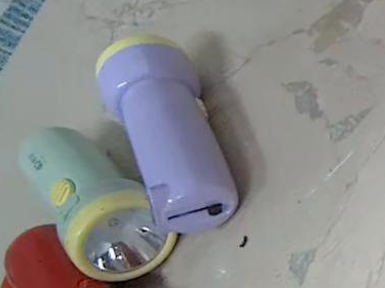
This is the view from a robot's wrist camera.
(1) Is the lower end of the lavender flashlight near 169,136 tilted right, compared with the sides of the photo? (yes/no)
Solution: Yes.
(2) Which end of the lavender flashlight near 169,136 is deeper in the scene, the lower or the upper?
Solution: Upper.
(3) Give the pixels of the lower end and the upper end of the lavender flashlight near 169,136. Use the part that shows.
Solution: 206,230 and 130,37
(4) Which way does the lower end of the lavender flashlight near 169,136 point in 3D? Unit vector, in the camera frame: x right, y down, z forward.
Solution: x=0.25, y=0.71, z=-0.66
